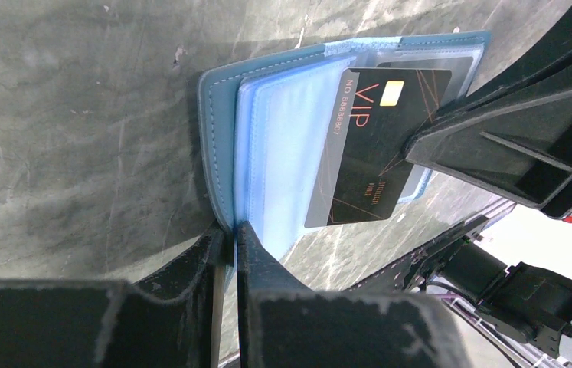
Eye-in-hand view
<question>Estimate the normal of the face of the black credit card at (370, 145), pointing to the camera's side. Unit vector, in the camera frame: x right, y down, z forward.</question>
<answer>x=0.38, y=0.56, z=-0.74</answer>
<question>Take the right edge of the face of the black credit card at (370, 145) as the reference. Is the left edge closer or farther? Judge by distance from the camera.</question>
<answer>closer</answer>
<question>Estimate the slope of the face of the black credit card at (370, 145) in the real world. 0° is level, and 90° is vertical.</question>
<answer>18 deg</answer>
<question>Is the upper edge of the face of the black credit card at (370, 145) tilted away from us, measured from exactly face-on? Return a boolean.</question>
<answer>false</answer>
